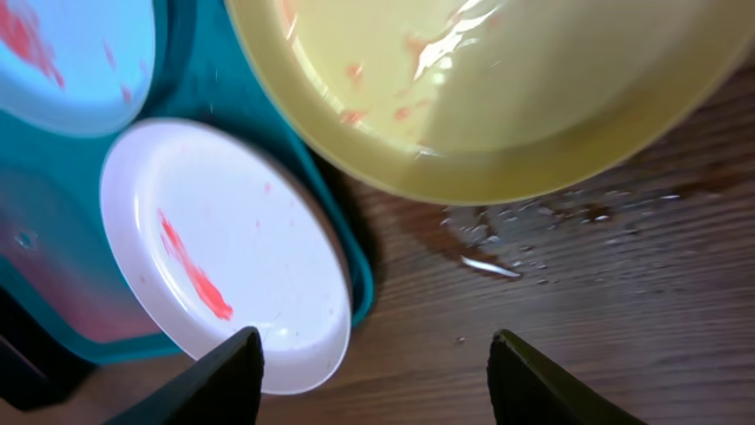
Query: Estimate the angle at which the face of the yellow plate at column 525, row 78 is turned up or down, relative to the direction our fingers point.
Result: Down by 4°.
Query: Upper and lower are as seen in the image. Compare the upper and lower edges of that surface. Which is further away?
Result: The lower edge.
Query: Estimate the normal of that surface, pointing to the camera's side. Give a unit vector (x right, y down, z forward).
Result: x=-0.31, y=0.46, z=-0.83
